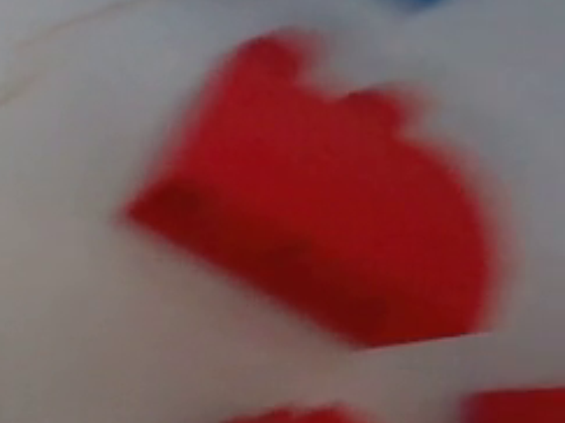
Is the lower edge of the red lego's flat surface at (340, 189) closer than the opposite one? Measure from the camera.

yep

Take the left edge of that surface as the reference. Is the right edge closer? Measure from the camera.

nope

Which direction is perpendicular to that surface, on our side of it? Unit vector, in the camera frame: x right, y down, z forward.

[0.36, -0.19, -0.91]

